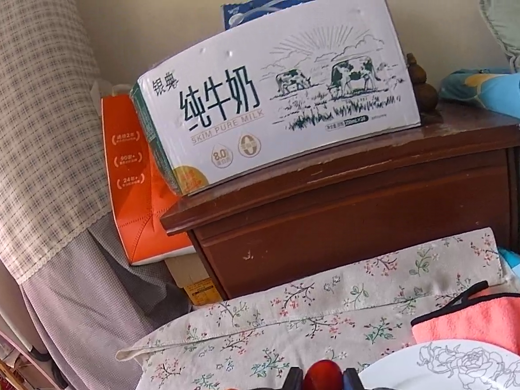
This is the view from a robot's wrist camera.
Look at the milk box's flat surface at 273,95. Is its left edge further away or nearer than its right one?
Further away
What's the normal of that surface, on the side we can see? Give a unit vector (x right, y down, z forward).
[-0.19, 0.28, -0.94]
